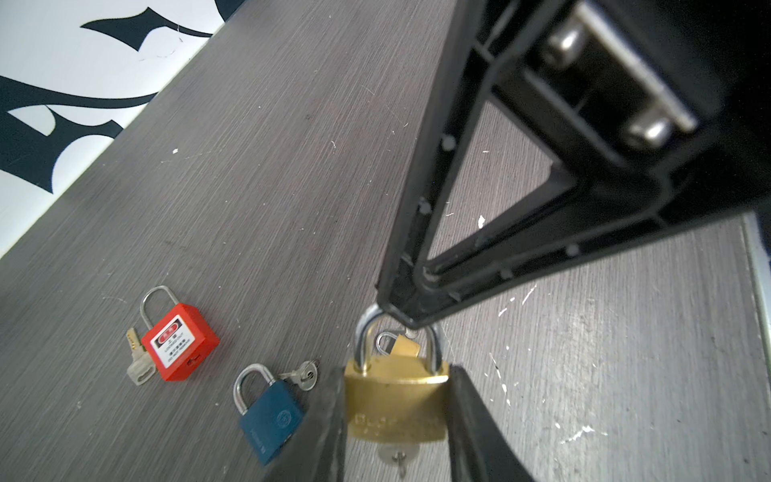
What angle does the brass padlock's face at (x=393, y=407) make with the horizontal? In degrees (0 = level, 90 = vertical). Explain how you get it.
Normal (right, down, forward): [-0.13, 0.33, -0.94]
Up: [-0.14, -0.42, -0.90]
Result: 44 degrees
